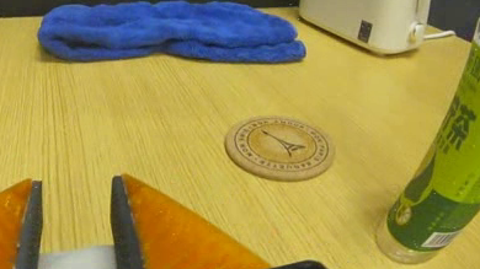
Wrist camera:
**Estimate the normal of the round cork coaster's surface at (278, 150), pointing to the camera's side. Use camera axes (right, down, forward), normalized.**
(0.15, -0.79, -0.59)

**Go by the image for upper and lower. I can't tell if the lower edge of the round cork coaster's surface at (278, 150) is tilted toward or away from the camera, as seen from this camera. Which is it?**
toward the camera

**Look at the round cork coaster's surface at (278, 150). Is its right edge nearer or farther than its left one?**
farther

